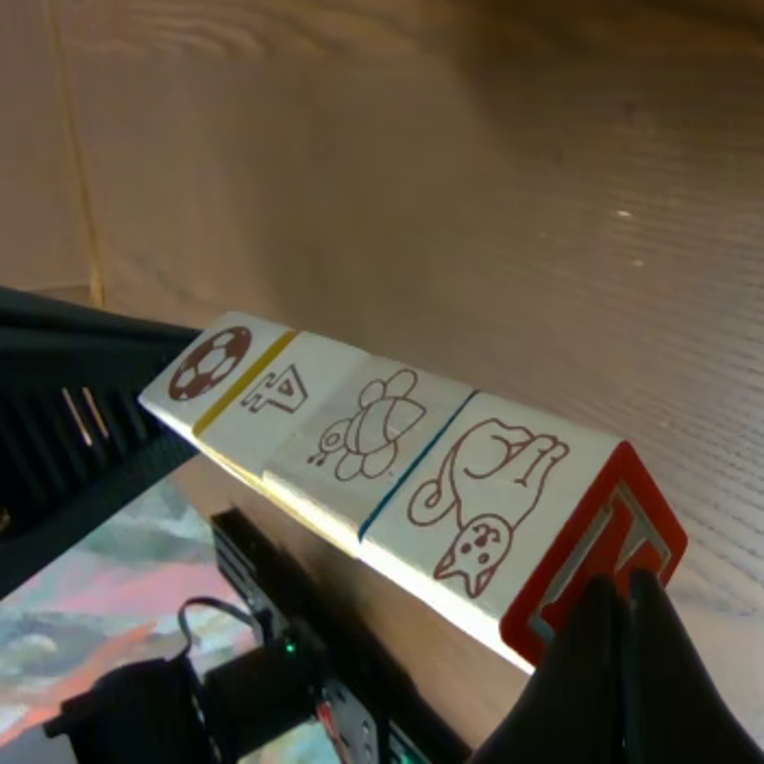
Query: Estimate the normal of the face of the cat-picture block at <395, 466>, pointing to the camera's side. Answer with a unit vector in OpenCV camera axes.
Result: (-0.55, -0.62, -0.57)
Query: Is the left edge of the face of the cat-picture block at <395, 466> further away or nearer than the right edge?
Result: further away
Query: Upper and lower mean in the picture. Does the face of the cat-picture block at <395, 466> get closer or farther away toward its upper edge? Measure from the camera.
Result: farther away
